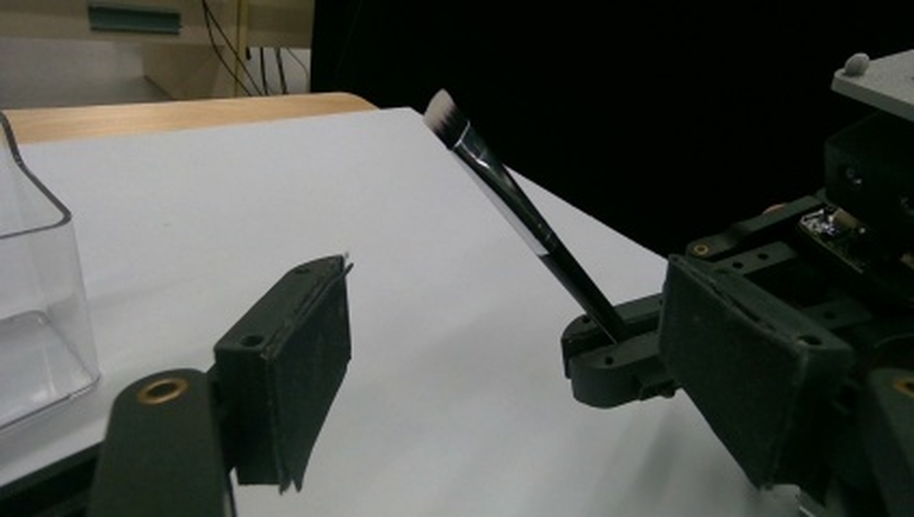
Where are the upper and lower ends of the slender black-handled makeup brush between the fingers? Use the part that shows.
[428, 100] and [623, 338]
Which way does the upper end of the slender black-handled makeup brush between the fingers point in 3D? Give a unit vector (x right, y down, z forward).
x=-0.59, y=-0.57, z=-0.56
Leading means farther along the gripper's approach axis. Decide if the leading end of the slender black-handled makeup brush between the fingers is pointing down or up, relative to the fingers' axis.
down
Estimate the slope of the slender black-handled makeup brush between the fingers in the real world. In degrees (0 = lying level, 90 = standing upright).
36 degrees
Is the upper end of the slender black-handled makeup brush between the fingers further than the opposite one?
no
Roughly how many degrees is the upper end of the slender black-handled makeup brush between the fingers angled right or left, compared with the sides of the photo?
39 degrees left
